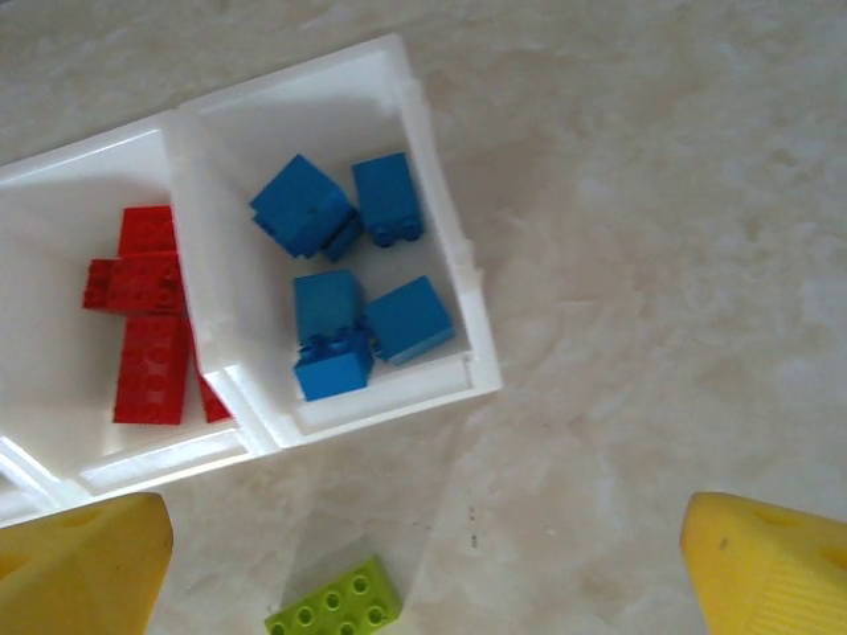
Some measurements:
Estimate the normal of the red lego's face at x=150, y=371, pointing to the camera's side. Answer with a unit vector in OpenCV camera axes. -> x=-0.03, y=-0.20, z=-0.98
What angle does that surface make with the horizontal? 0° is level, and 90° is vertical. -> 6 deg
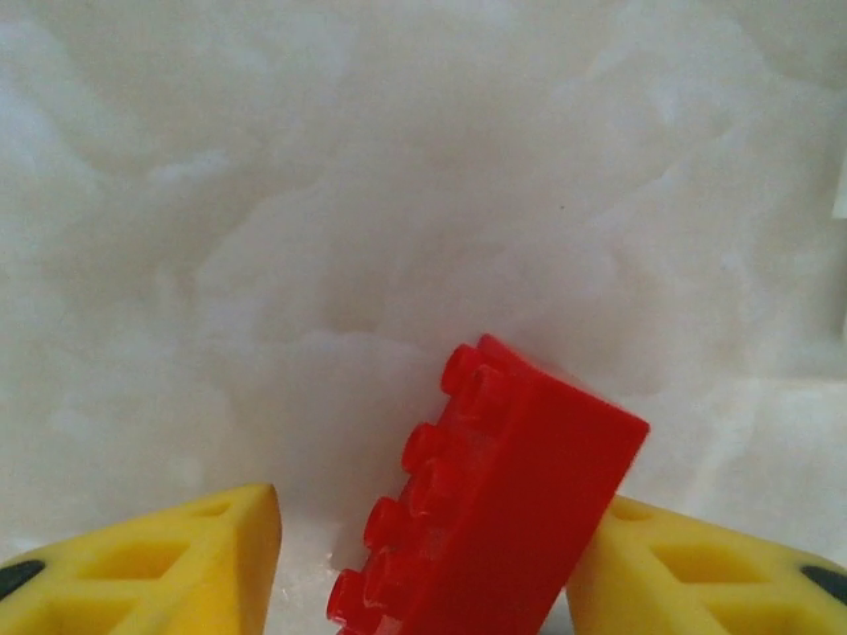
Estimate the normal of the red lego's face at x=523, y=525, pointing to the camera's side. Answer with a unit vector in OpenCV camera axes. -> x=0.08, y=0.15, z=-0.99
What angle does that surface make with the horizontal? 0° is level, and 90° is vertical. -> 2 deg
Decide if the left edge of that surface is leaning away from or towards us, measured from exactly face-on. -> towards us
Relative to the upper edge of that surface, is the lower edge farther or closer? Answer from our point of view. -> farther
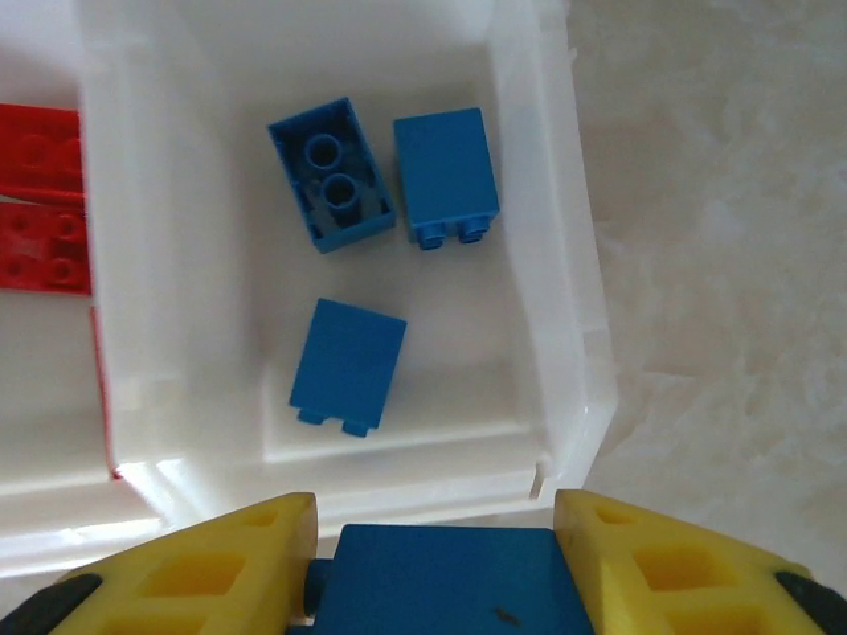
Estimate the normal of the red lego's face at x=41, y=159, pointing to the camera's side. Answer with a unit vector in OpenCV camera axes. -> x=0.08, y=-0.06, z=-1.00
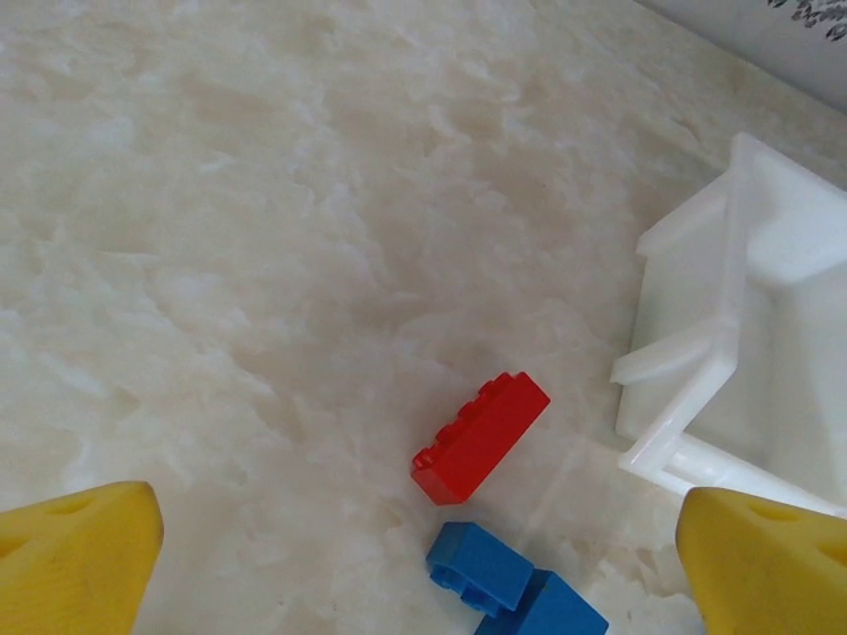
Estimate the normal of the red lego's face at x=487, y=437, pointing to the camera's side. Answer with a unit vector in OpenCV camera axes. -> x=0.27, y=-0.37, z=-0.89
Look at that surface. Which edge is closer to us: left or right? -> the left edge
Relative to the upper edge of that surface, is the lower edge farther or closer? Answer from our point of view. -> closer
